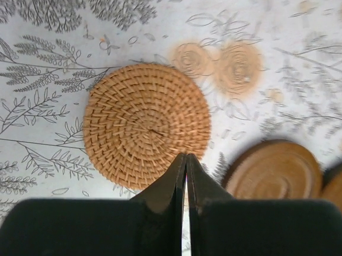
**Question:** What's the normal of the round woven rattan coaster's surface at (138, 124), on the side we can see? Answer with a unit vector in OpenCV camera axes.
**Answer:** x=0.19, y=0.21, z=-0.96

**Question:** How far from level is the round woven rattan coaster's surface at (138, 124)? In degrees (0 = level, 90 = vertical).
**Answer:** 3 degrees

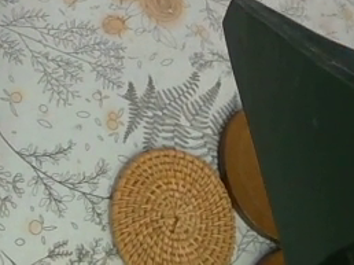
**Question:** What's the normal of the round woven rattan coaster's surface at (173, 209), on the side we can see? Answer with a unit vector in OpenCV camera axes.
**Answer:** x=0.47, y=-0.20, z=-0.86

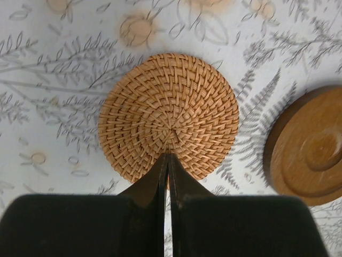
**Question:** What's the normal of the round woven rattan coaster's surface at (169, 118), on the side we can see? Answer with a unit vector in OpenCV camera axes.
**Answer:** x=0.17, y=0.24, z=-0.95

